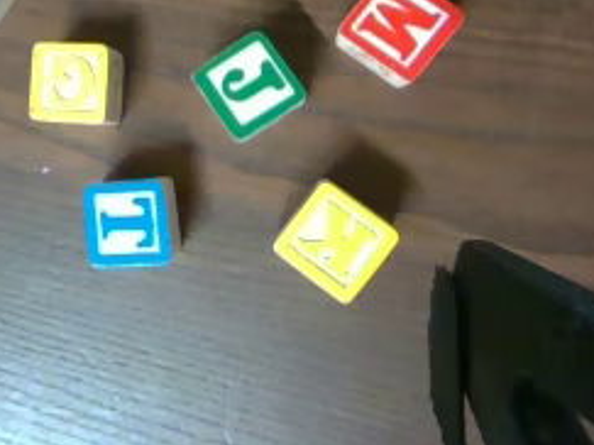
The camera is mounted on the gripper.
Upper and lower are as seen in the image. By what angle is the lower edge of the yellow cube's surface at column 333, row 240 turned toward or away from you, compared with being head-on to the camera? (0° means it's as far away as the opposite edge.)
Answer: Away from me by 6 degrees
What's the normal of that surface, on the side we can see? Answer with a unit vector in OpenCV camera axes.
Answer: [-0.04, 0.09, -1.00]
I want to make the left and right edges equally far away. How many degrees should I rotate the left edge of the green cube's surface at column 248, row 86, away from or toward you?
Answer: Turn it toward me by 4 degrees
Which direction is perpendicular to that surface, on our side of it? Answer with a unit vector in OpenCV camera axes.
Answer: [-0.02, 0.11, -0.99]
